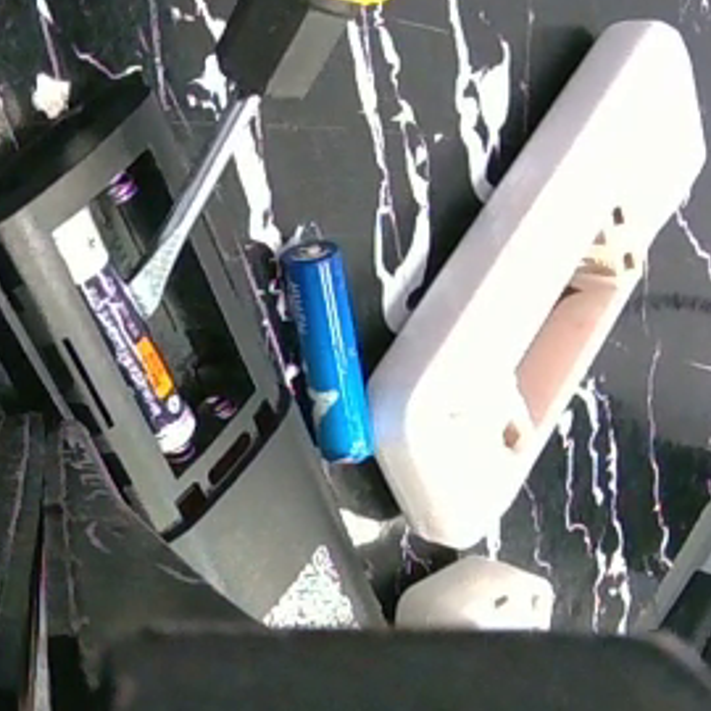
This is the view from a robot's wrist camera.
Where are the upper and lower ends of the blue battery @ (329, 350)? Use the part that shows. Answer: (309, 240) and (349, 462)
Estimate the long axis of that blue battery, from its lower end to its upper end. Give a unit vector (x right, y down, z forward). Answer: [-0.14, -0.88, -0.44]
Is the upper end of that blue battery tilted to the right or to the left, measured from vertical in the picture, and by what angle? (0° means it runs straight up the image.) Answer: 10° left
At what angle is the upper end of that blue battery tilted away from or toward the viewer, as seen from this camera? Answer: 26° toward
